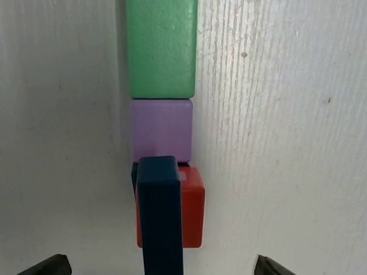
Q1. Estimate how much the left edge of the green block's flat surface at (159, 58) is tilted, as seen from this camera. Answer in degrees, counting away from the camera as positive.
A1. -1

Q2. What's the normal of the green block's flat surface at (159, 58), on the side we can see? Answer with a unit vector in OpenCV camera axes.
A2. (0.07, 0.25, -0.97)

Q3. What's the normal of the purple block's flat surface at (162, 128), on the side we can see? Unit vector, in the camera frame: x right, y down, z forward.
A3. (0.07, 0.22, -0.97)

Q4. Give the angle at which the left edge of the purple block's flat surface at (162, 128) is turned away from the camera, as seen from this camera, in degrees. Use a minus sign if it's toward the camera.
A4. -1

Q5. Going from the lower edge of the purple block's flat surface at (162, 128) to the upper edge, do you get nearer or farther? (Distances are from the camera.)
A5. Nearer.

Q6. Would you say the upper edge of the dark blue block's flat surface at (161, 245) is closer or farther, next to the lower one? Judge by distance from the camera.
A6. Closer.

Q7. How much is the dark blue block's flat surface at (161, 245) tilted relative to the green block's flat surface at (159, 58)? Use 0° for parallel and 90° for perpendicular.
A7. 1 deg.

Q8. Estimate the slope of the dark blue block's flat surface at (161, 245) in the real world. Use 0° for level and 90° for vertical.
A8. 2 deg.

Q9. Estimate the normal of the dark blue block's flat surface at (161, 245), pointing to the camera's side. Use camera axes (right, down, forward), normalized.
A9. (0.06, 0.26, -0.96)

